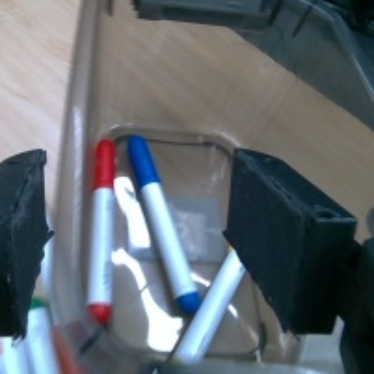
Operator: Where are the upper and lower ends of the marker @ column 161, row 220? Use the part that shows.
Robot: column 132, row 136 and column 192, row 313
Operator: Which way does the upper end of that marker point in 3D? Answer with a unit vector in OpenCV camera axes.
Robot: x=-0.32, y=-0.82, z=0.48
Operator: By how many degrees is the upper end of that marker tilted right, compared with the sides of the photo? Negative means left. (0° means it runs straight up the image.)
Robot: -19
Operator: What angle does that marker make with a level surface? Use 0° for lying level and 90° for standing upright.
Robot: 2 deg.
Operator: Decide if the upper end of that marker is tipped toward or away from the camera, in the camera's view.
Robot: Away.
